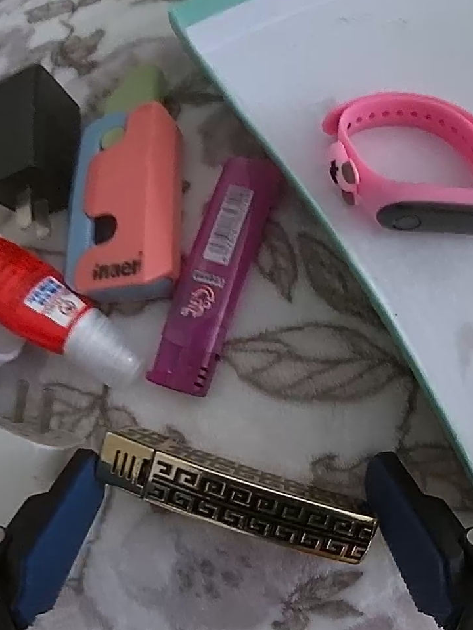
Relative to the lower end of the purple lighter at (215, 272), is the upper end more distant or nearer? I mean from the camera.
More distant

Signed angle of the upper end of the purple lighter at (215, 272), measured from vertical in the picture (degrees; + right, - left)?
20

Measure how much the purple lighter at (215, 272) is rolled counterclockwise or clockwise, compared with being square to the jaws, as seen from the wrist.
20° clockwise

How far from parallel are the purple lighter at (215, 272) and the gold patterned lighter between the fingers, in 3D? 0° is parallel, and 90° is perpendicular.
89°

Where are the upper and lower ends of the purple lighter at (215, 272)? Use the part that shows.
(258, 157) and (173, 389)

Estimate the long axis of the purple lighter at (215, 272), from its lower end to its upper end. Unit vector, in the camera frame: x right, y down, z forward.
(0.33, -0.94, 0.09)

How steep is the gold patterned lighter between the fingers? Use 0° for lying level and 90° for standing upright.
4°

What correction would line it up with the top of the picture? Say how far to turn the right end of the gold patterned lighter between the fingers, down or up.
Turn it 19° up

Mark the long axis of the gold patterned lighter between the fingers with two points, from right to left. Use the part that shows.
(373, 538) and (102, 445)

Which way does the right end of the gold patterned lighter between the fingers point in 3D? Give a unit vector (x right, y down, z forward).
(0.94, 0.29, -0.16)

